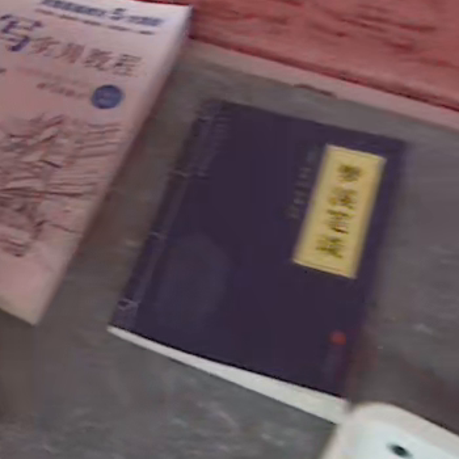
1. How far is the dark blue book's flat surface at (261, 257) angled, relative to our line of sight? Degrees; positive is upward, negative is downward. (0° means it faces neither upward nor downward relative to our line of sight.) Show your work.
Normal (right, down, forward): [0.02, -0.60, -0.80]
Result: 35
